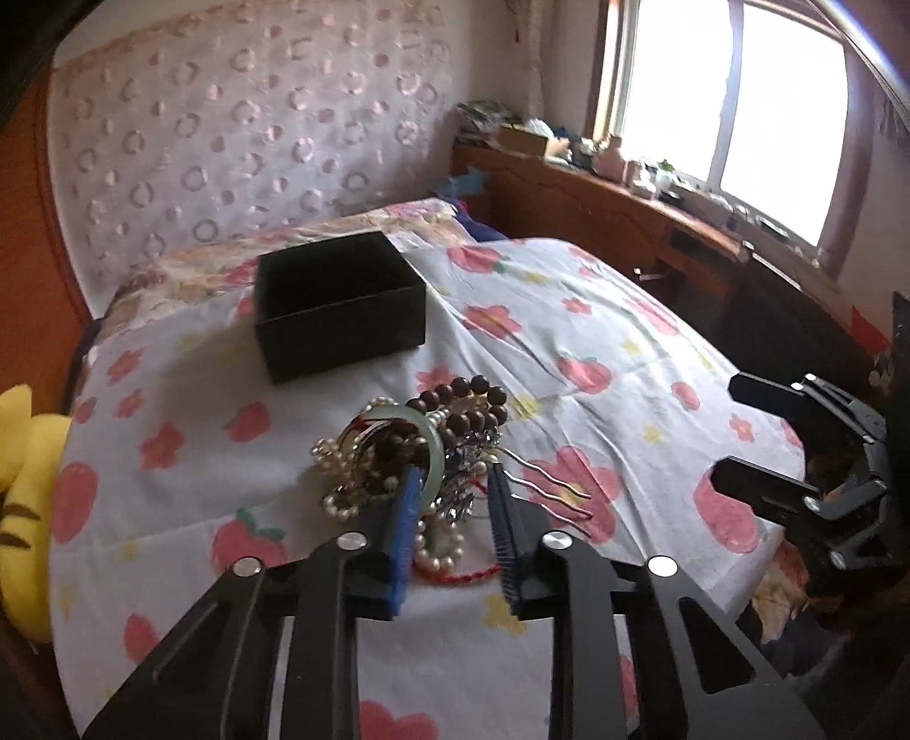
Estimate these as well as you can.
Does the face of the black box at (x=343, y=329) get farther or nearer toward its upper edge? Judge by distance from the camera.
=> nearer
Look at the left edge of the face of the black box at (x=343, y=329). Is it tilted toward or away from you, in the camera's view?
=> toward me
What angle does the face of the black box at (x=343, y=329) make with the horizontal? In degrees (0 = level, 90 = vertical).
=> 90 degrees
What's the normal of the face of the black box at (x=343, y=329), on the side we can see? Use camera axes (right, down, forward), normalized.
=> (0.42, 0.64, -0.64)
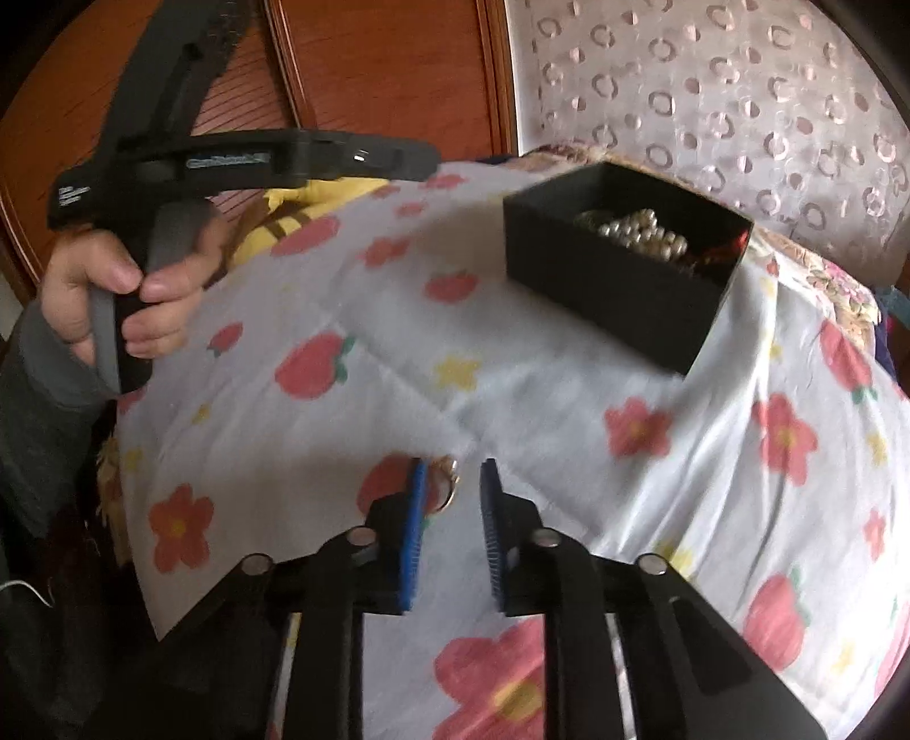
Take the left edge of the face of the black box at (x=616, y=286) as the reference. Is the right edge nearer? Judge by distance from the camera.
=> yes
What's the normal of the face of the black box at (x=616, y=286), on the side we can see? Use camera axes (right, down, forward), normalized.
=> (-0.74, 0.57, -0.36)
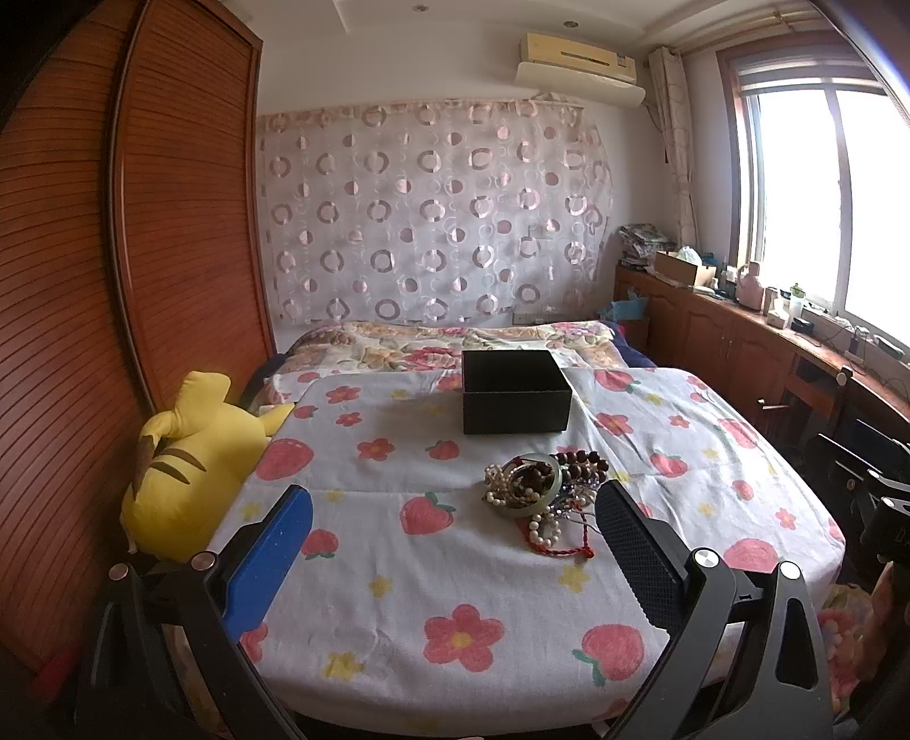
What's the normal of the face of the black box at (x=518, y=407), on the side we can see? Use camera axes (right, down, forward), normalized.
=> (-0.02, 0.42, -0.91)
